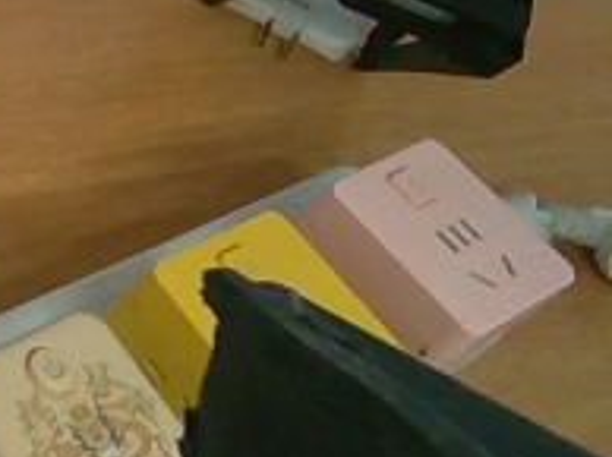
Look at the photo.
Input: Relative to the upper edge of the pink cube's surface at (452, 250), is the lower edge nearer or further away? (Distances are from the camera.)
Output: nearer
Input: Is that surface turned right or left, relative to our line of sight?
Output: right
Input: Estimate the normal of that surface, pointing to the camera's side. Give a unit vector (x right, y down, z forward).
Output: (0.52, -0.54, -0.67)
